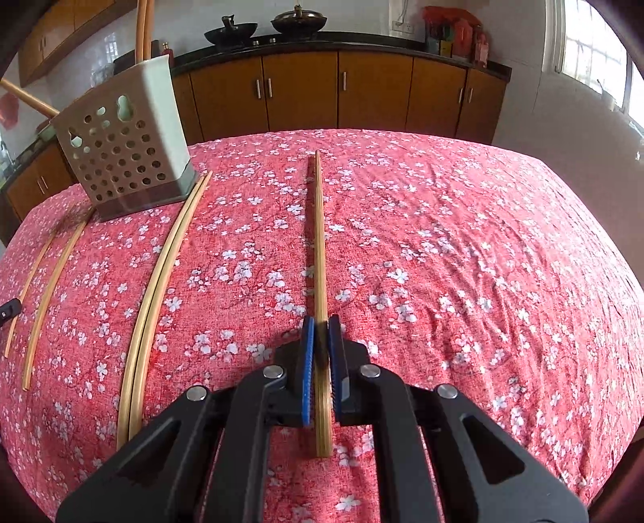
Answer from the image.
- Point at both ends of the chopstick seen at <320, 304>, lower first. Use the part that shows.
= <323, 456> and <318, 150>
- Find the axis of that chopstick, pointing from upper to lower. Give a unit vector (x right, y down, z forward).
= (0.02, 0.74, -0.67)
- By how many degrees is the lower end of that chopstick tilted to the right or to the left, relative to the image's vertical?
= 1° right.
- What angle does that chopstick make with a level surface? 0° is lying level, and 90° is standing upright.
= 1°.
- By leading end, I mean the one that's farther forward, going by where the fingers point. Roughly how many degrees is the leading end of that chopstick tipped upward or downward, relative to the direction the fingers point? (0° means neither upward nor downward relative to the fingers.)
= 33° up.
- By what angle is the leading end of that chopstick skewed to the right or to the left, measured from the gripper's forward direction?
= 1° left.
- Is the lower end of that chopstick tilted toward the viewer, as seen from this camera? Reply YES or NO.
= YES
